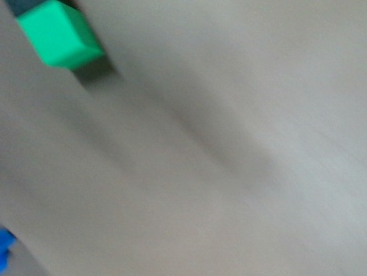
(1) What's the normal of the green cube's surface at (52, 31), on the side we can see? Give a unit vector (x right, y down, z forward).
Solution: (-0.20, 0.11, -0.97)
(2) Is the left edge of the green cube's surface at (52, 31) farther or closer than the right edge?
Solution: Farther
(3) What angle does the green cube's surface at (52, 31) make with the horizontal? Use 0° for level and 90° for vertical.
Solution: 1 degree
